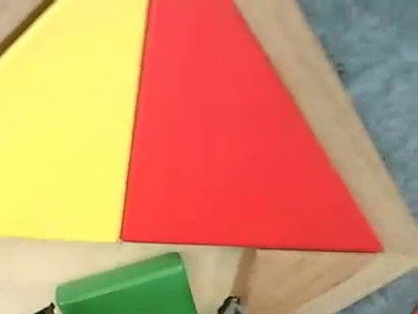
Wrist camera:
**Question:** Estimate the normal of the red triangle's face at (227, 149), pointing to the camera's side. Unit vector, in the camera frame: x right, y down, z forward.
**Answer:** (0.27, 0.36, -0.89)

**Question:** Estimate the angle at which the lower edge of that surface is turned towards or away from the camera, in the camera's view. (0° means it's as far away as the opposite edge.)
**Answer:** 22° away from the camera

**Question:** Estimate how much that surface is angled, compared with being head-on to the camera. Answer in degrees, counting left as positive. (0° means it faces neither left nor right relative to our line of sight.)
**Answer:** -19

